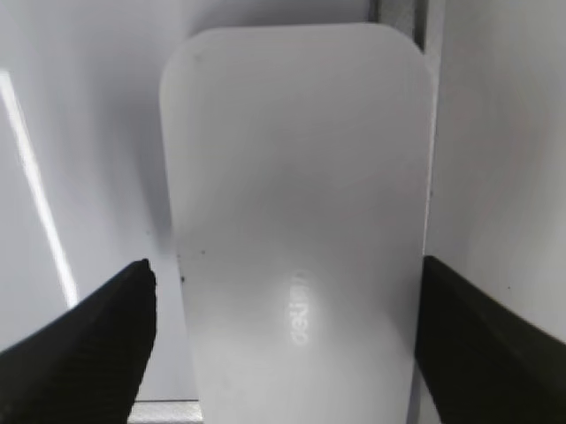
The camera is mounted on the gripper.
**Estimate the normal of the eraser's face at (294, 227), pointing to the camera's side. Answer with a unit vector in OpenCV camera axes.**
x=-0.03, y=0.39, z=-0.92

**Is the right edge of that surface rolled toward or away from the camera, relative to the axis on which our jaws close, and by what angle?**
3° toward

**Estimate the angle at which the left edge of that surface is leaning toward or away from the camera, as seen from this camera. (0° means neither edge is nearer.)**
0°

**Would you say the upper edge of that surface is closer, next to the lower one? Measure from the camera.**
Yes

